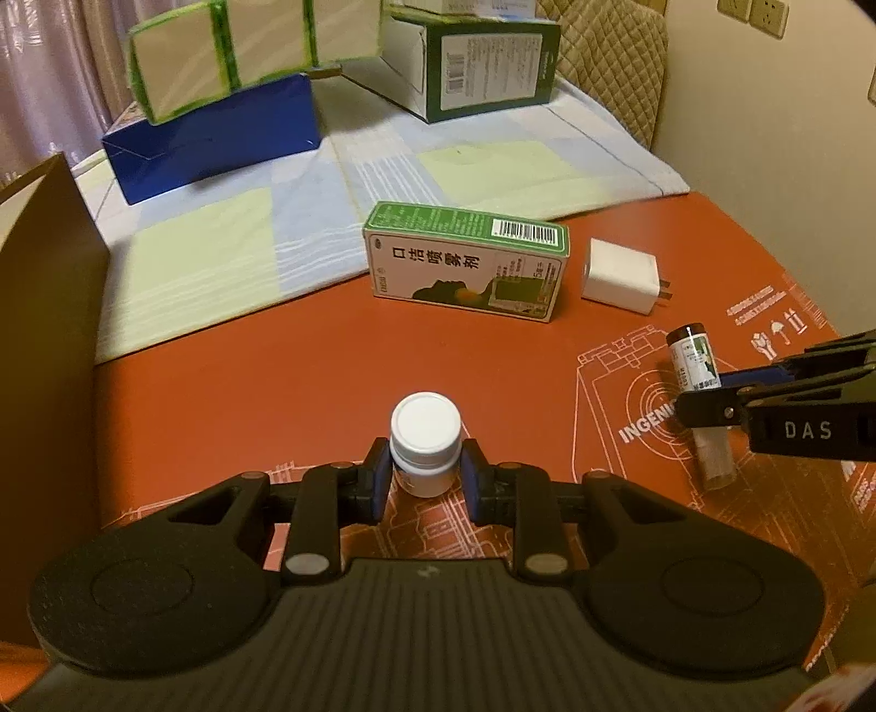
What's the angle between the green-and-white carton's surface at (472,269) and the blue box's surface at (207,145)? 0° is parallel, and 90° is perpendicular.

30 degrees

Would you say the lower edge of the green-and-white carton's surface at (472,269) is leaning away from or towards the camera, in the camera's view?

Away from the camera

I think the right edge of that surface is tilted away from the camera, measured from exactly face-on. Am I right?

No

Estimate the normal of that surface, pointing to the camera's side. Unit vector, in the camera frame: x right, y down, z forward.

x=-0.19, y=0.79, z=-0.59

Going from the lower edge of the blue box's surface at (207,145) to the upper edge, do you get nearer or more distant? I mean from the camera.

Nearer

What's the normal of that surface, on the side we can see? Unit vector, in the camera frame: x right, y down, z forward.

x=0.33, y=0.78, z=-0.53

